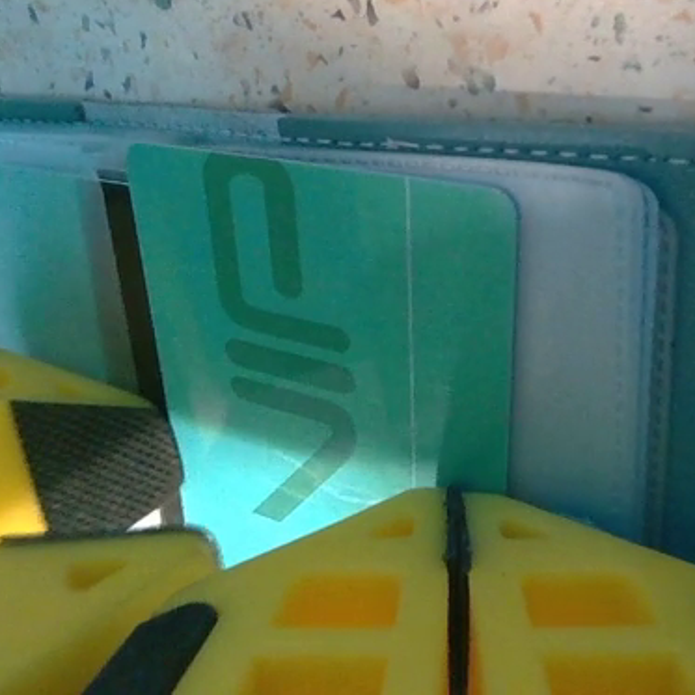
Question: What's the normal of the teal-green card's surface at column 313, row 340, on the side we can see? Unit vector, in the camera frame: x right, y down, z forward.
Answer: x=-0.55, y=0.41, z=-0.72

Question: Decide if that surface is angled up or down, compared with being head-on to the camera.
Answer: down

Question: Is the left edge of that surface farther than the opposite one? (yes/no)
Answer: yes

